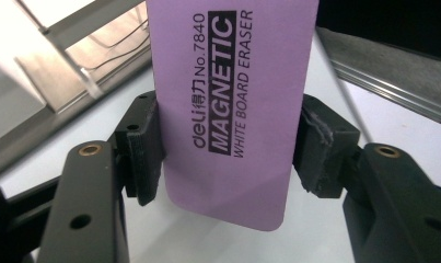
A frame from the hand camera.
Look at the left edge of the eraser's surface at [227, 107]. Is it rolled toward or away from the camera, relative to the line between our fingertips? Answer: away
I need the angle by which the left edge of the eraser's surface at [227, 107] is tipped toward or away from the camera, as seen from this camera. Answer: 12 degrees away
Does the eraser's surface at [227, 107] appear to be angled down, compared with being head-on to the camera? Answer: yes
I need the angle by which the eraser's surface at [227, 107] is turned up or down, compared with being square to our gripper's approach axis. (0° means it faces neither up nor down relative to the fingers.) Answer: 7 degrees down
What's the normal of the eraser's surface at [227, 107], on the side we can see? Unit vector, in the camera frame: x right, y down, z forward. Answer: x=-0.23, y=0.40, z=-0.89
